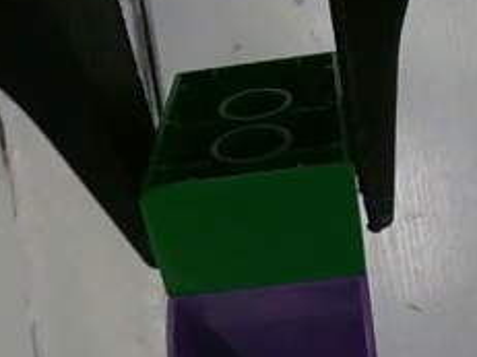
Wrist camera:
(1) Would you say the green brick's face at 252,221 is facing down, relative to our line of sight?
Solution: yes
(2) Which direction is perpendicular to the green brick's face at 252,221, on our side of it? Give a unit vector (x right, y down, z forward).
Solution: x=-0.05, y=0.44, z=-0.90
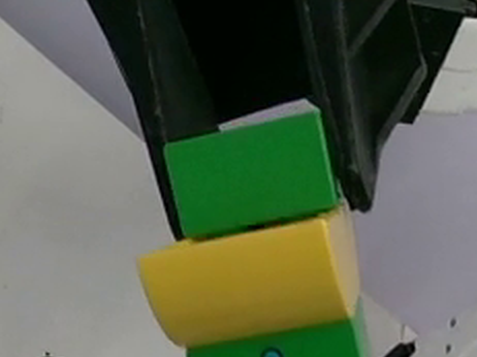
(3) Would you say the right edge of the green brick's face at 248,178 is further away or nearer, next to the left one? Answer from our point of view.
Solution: nearer
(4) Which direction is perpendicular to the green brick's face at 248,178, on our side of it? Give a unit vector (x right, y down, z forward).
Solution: x=-0.24, y=-0.24, z=-0.94
